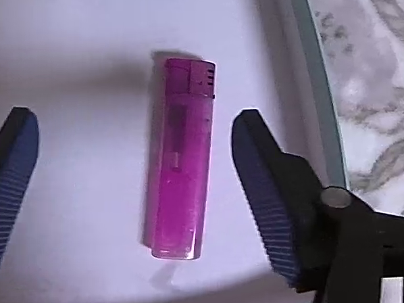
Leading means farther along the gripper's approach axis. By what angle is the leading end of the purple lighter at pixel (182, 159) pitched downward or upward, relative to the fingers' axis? Upward by 59°
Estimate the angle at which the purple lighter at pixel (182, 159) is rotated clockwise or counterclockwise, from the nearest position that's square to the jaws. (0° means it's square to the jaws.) Clockwise by 10°
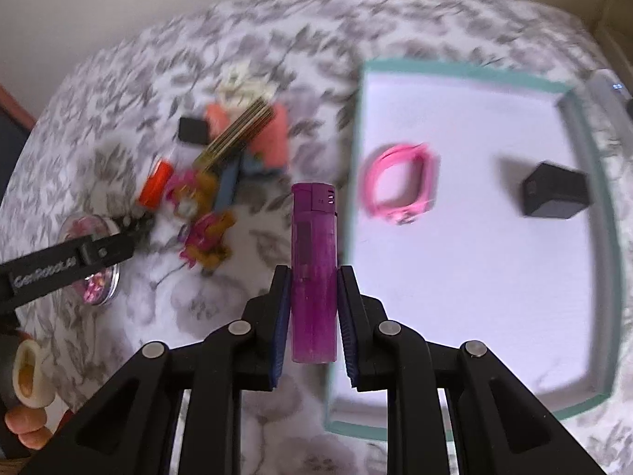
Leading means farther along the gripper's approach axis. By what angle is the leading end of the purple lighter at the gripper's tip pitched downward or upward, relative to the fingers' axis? Upward by 56°
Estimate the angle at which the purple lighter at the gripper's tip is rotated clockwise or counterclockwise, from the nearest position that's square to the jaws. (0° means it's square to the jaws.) Counterclockwise by 1°
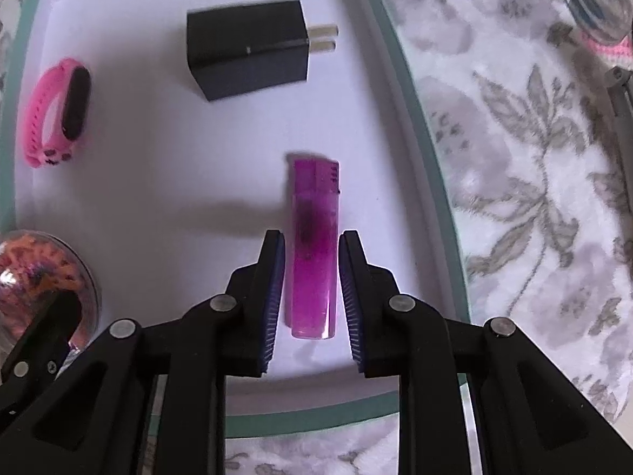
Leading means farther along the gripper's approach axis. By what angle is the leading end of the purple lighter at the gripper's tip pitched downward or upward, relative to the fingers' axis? Upward by 62°
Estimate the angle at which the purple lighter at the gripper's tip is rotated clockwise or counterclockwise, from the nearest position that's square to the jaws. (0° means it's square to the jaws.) Clockwise by 3°
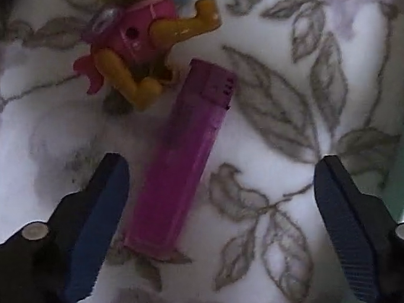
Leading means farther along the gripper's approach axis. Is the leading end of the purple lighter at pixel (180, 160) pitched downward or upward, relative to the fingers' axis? Upward
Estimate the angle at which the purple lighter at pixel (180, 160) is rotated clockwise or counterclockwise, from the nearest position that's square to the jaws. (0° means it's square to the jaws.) Clockwise by 23°
